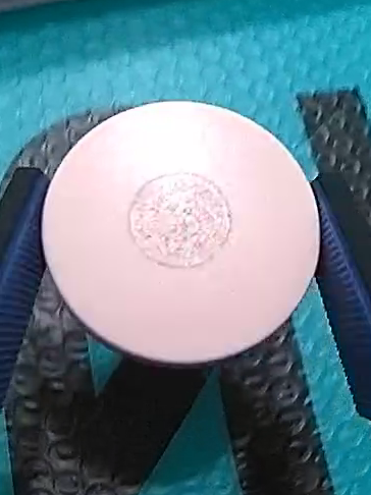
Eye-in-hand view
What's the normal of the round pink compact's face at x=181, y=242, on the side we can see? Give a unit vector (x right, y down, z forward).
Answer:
(0.09, -0.23, -0.97)
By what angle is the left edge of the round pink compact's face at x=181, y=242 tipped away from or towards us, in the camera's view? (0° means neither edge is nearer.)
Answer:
Towards by 5°
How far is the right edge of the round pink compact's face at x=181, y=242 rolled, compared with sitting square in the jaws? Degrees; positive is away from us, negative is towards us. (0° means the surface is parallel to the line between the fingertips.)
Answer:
3
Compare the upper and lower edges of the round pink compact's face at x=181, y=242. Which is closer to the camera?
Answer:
Lower
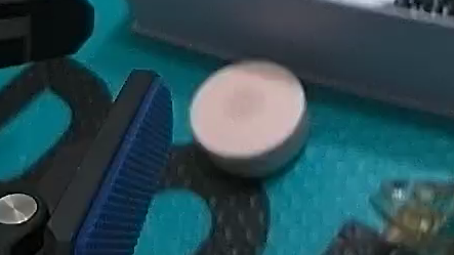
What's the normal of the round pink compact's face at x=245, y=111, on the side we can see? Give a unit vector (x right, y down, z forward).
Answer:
(-0.27, -0.53, -0.80)
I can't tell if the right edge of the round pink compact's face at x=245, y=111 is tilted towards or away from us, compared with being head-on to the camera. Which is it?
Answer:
Towards
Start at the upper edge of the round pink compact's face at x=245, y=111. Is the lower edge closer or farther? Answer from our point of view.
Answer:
Closer
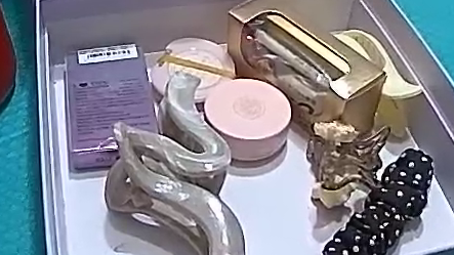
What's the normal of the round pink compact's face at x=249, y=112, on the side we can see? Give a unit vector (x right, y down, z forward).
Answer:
(0.08, -0.65, -0.75)
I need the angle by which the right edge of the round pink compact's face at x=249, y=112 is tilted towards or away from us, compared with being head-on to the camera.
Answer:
Away by 8°
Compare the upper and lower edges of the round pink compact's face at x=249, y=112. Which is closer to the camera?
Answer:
Lower
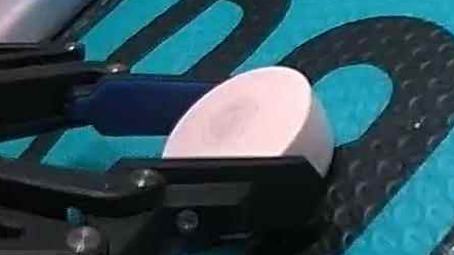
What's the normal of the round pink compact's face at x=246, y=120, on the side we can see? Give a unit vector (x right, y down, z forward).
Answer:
(-0.51, -0.65, -0.56)
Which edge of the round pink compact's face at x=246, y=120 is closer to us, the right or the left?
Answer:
Right
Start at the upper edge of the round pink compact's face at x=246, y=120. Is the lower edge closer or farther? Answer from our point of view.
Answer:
Closer
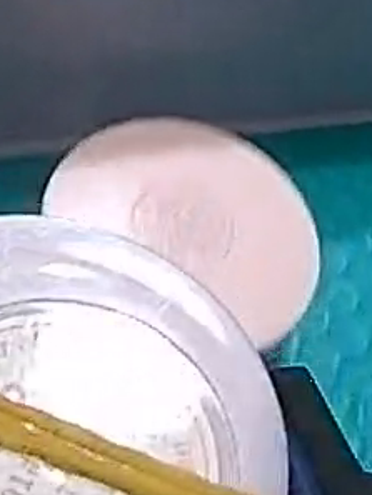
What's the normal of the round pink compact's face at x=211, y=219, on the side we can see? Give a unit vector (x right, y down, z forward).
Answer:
(0.29, -0.53, -0.79)
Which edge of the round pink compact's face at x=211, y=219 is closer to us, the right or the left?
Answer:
Left
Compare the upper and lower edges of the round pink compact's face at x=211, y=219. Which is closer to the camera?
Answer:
Lower
